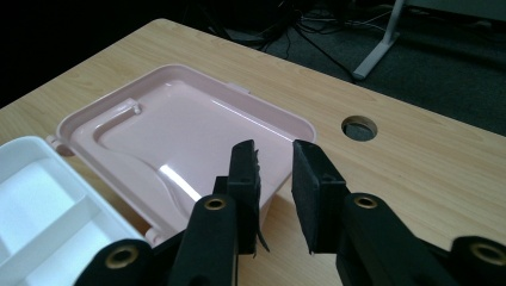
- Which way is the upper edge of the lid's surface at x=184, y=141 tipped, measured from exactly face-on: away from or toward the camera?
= away from the camera
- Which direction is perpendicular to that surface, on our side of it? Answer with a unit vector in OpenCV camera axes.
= [-0.02, -0.64, -0.77]
